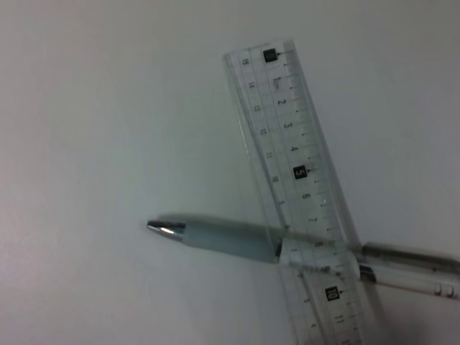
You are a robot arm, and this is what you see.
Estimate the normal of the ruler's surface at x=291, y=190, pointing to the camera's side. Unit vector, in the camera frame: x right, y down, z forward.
[-0.04, 0.05, -1.00]
